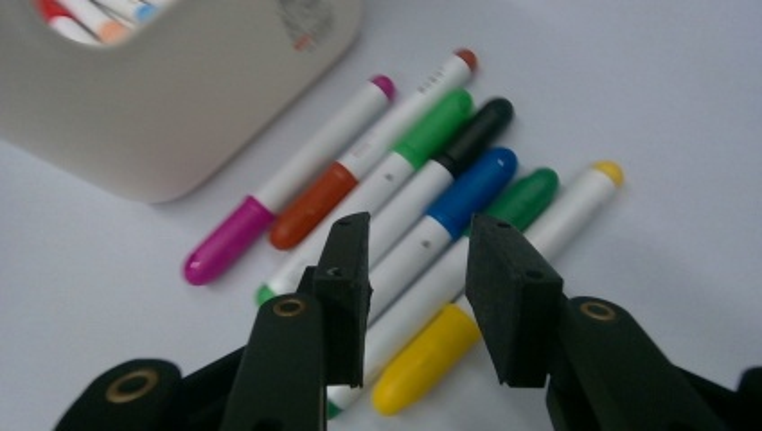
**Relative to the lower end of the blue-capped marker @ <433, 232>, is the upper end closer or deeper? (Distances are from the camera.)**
deeper

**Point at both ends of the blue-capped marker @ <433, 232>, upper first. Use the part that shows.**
<510, 150> and <358, 311>

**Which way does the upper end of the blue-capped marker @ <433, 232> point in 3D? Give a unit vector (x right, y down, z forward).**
[0.69, -0.70, 0.15]

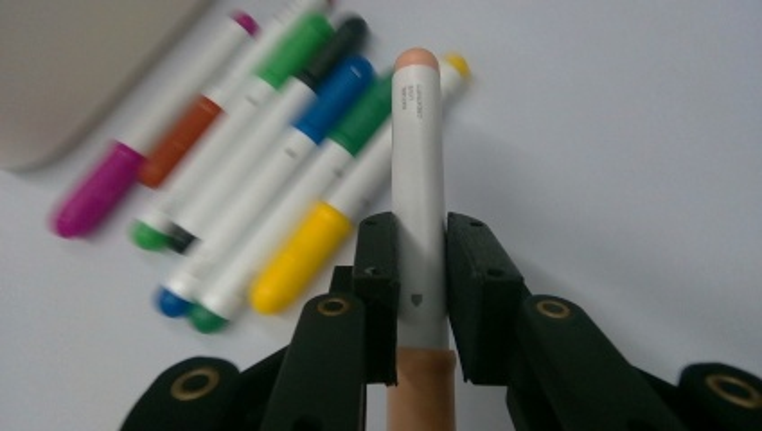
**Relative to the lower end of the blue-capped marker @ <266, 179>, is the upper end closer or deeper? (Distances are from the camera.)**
deeper

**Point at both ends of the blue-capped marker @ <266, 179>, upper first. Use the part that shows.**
<364, 58> and <160, 311>

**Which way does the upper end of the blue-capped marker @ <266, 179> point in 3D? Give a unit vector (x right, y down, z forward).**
[0.56, -0.80, 0.22]

